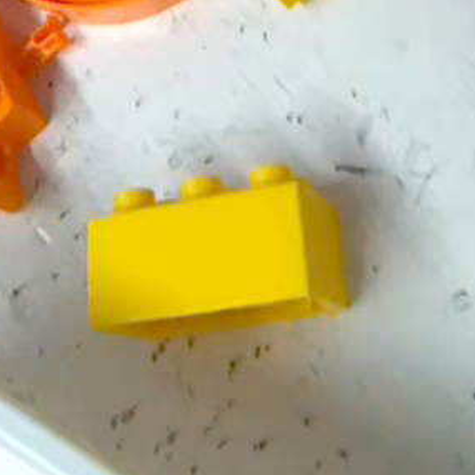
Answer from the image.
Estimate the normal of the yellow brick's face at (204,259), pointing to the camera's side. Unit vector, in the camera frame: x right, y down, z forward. (-0.33, -0.10, -0.94)
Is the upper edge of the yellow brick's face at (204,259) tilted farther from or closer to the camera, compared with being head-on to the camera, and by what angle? 5° farther.
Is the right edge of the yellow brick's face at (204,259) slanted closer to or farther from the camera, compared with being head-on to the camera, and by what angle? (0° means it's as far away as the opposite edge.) 21° closer.
